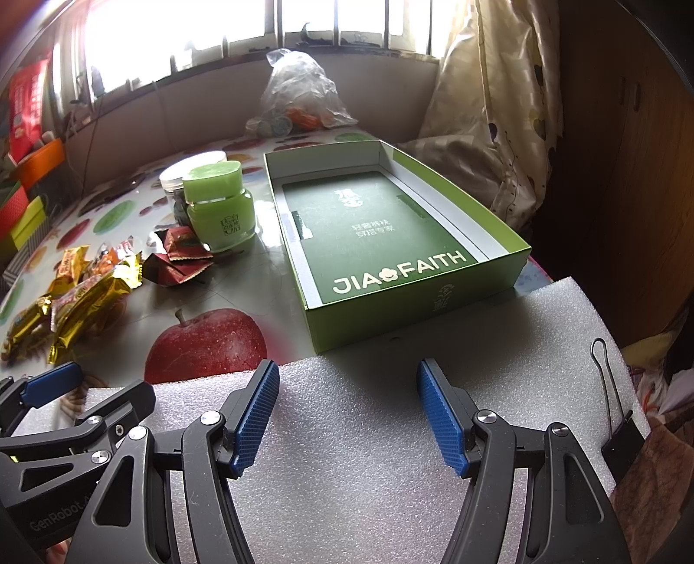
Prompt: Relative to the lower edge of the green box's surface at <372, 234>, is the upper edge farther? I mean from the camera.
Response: Yes

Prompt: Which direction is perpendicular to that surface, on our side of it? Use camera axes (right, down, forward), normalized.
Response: [-0.02, -0.71, -0.71]

